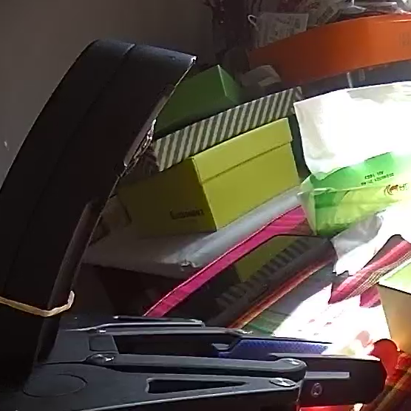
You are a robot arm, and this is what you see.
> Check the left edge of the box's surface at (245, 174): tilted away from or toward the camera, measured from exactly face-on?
toward the camera
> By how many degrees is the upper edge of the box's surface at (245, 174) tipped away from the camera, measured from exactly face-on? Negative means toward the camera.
5
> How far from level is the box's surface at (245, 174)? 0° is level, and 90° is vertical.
90 degrees
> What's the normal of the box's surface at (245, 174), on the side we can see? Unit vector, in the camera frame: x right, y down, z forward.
x=0.48, y=-0.04, z=-0.88
